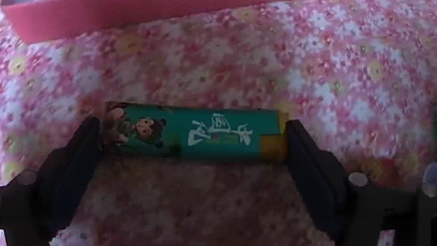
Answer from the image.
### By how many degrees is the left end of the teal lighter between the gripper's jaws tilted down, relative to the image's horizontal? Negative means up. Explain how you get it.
Ends: left (102, 123); right (287, 138)
Result: -4

